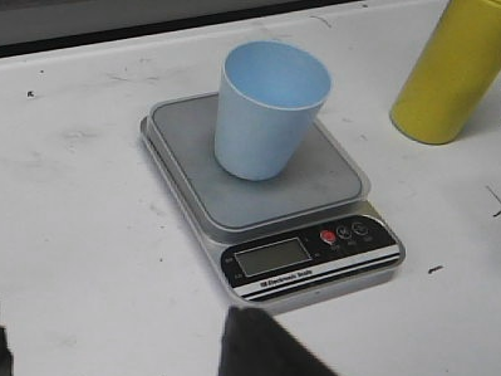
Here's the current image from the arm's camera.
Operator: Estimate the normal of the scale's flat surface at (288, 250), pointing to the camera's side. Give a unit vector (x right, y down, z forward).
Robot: x=0.29, y=-0.59, z=-0.75
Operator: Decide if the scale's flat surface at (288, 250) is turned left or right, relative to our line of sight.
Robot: Right.
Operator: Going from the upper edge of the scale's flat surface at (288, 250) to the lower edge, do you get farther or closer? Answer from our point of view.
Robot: Closer.
